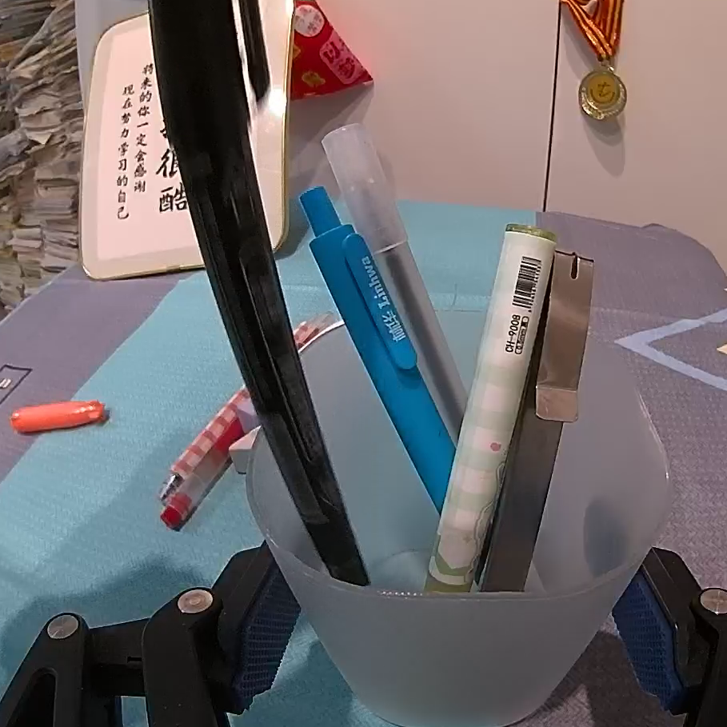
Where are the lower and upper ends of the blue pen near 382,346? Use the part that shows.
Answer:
455,503 and 315,188
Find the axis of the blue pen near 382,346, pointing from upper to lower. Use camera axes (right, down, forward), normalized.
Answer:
x=0.41, y=0.90, z=0.11
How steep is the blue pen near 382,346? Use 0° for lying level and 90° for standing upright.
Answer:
56 degrees.
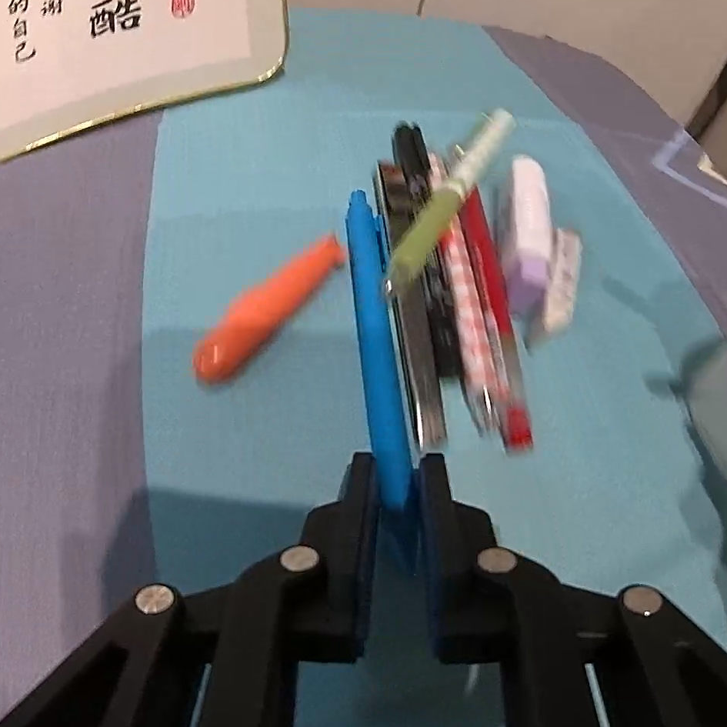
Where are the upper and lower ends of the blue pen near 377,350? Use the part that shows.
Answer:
358,190 and 399,511
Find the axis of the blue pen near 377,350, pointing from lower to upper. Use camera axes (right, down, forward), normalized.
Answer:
x=-0.09, y=-0.87, z=0.48
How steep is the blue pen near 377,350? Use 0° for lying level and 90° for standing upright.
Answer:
0 degrees.
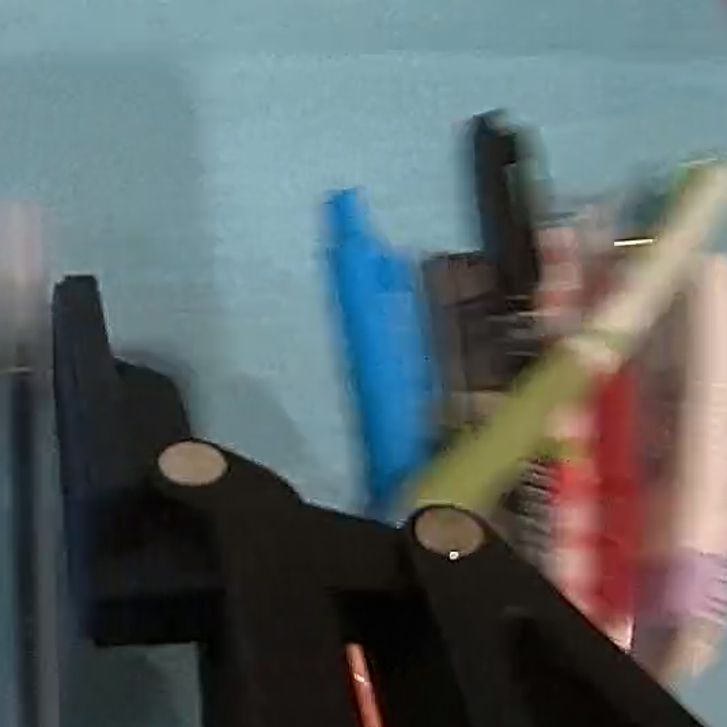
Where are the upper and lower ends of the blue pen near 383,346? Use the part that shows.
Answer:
349,189 and 409,504
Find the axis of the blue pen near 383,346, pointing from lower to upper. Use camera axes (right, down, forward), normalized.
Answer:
x=-0.20, y=-0.95, z=0.23
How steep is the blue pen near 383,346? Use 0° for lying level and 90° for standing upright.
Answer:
2 degrees.
